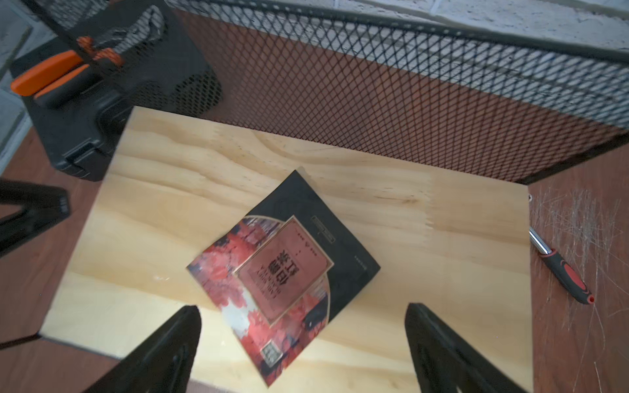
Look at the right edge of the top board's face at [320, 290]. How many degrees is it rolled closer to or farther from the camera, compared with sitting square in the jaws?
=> 1° closer
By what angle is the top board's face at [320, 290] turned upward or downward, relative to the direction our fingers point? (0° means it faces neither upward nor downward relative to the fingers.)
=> 41° up
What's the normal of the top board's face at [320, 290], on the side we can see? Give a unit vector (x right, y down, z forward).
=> (0.02, -0.24, -0.97)
